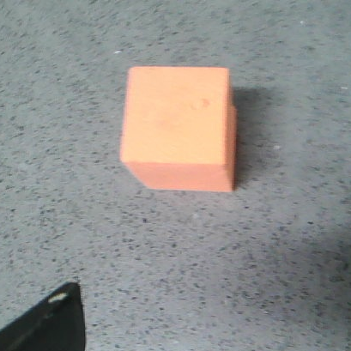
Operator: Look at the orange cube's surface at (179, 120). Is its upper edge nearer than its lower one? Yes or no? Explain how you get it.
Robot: Normal (right, down, forward): (-0.18, -0.27, -0.94)
Result: no
